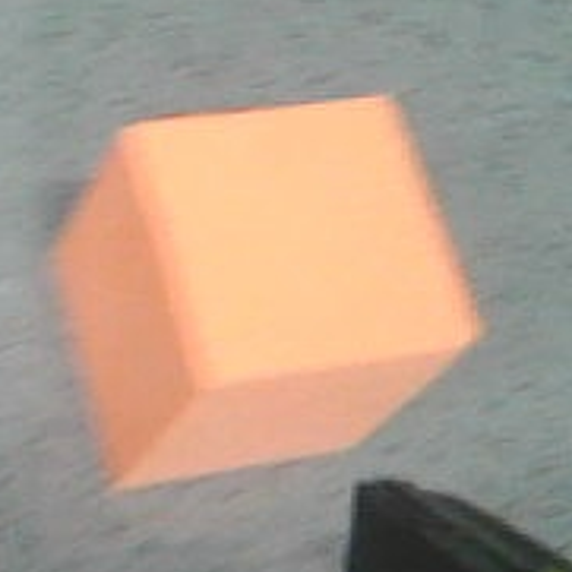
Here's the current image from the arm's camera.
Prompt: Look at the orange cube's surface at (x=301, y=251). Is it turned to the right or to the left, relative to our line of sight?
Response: Right

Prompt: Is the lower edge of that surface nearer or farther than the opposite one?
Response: Nearer

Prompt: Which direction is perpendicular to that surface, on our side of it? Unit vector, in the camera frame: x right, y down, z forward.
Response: [0.37, -0.44, -0.82]

